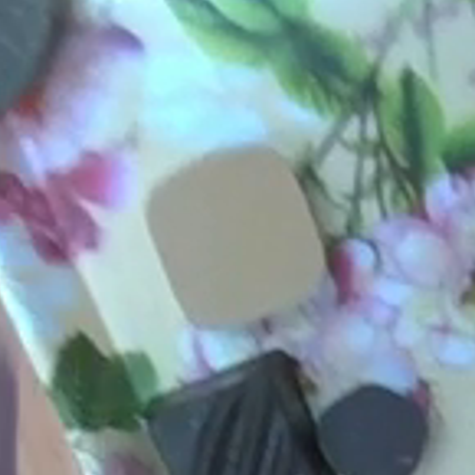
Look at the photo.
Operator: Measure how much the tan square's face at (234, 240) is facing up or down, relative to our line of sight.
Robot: up by 1 degree
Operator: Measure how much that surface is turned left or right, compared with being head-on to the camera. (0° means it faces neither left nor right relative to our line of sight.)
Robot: left by 9 degrees
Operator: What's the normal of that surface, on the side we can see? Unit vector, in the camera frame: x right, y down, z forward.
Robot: [-0.16, -0.01, -0.99]
